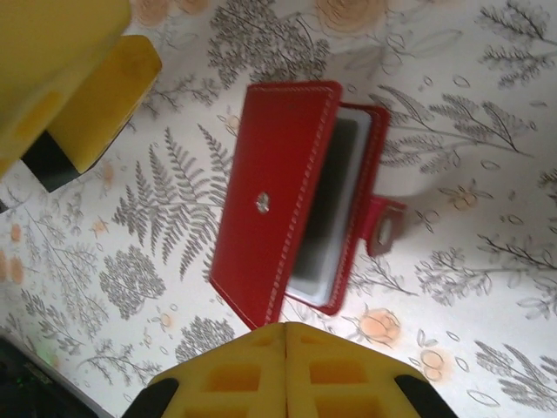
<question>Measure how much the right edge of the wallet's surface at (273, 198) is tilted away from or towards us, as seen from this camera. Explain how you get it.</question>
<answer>Normal (right, down, forward): [-0.81, -0.15, -0.57]
Result: Towards by 56 deg</answer>
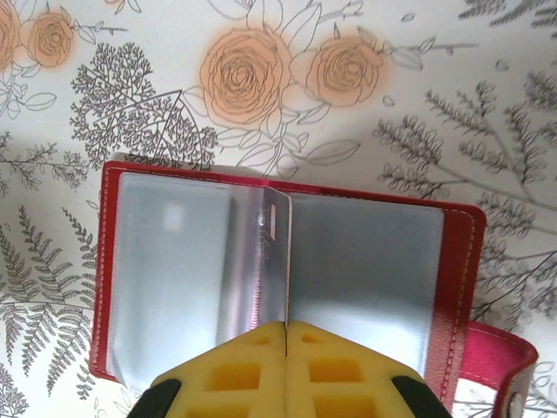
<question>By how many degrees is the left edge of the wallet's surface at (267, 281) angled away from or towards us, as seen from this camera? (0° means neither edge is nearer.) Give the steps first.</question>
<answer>Normal (right, down, forward): [-0.29, 0.07, -0.95]
Result: Away by 19 deg</answer>
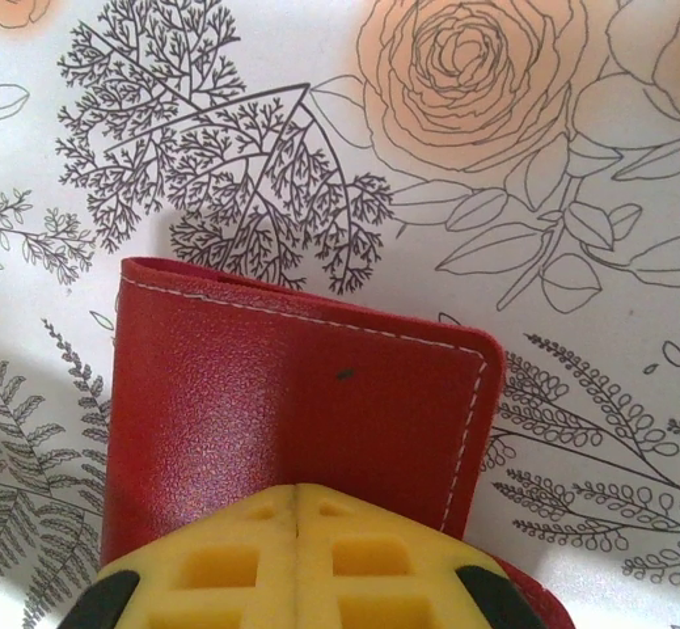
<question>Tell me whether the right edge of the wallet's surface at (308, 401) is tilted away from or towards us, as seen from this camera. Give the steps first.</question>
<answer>Normal (right, down, forward): [-0.18, 0.17, -0.97]
Result: Towards</answer>
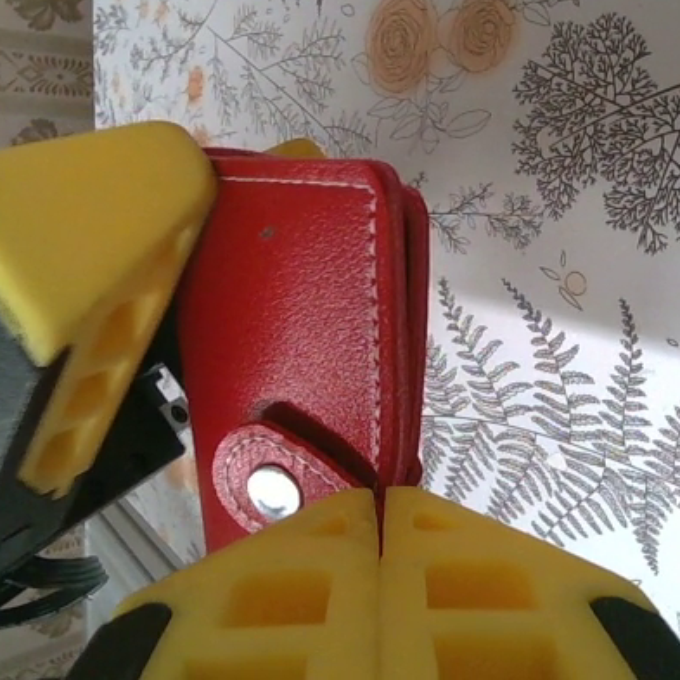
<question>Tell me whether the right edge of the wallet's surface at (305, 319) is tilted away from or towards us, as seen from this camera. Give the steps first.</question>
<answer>Normal (right, down, forward): [-0.63, 0.27, -0.73]
Result: Towards</answer>
